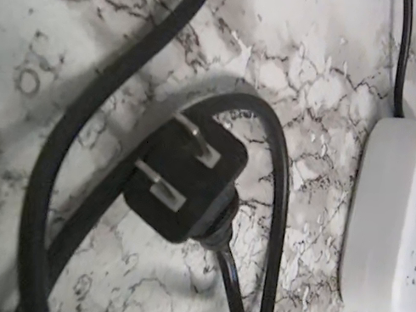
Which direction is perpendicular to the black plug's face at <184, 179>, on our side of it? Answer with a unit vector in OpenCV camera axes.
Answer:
(-0.10, -0.36, -0.93)
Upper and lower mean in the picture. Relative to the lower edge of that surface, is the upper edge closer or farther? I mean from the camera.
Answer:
Farther.
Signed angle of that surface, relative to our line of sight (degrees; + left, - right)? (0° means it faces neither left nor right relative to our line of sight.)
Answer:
8
